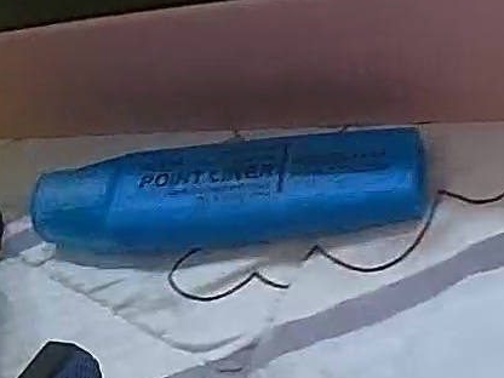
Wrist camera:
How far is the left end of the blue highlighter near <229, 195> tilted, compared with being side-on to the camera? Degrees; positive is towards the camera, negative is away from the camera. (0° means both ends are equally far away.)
-25
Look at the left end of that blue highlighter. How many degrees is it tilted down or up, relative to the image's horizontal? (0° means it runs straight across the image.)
down by 8 deg
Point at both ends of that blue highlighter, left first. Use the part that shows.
<32, 221> and <428, 168>
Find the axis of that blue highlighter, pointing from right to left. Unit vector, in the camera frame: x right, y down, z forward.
x=-0.92, y=0.13, z=0.36
